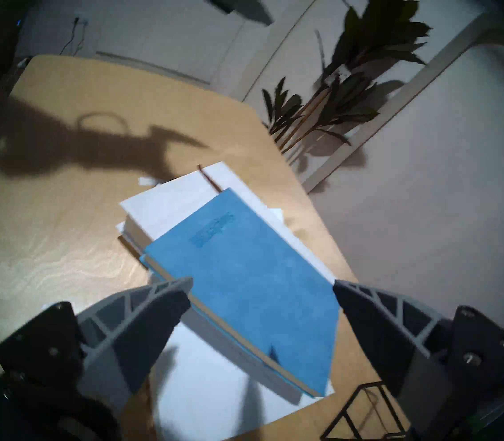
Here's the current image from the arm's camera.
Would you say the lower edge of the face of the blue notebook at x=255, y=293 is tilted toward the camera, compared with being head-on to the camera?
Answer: yes
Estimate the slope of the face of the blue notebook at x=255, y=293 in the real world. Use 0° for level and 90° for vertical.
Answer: 2 degrees
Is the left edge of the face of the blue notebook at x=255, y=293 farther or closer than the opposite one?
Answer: closer
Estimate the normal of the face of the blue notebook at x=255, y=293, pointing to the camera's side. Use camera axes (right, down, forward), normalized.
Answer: (0.54, -0.56, -0.63)
